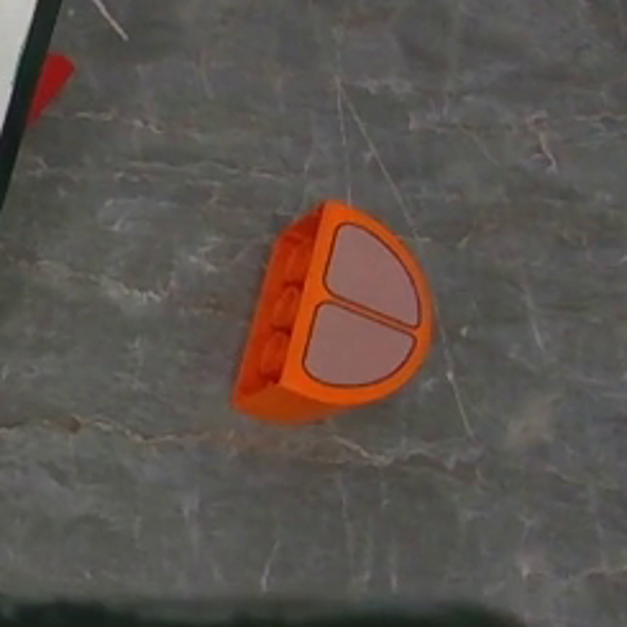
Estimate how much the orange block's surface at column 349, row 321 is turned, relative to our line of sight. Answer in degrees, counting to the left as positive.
-31
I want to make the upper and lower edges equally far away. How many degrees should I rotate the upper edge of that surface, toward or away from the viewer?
turn it 20° toward the viewer
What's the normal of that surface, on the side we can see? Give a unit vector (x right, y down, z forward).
[0.47, -0.30, -0.83]
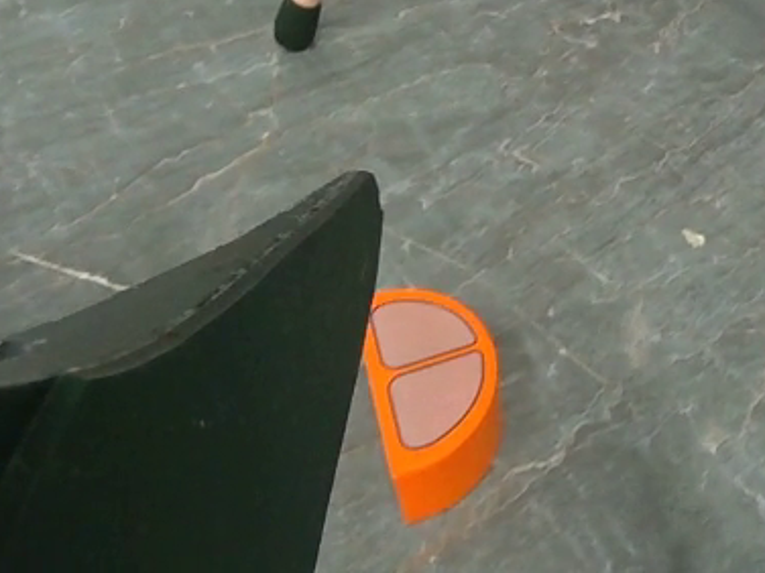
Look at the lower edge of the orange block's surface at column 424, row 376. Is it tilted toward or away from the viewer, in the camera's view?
toward
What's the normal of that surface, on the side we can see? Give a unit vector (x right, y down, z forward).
[-0.17, -0.59, -0.79]
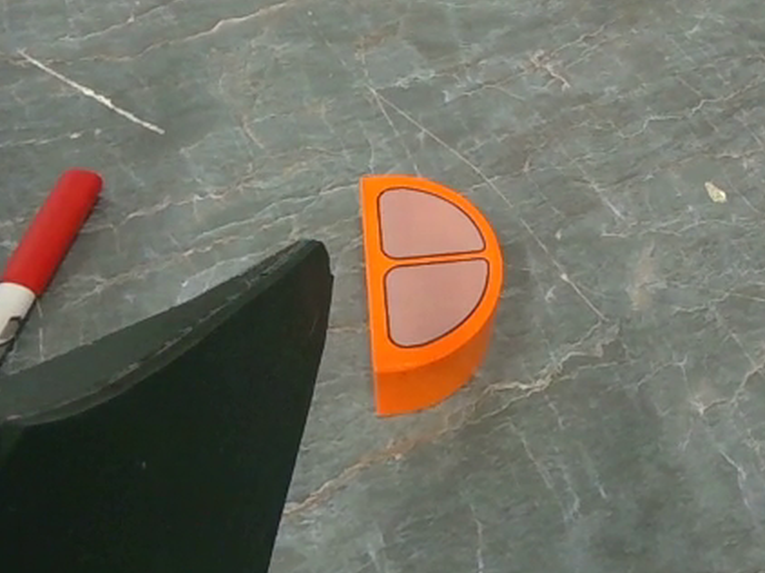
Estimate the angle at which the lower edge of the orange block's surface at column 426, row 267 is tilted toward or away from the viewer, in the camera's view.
31° toward
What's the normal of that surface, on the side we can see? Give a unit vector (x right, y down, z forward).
[-0.03, -0.50, -0.86]
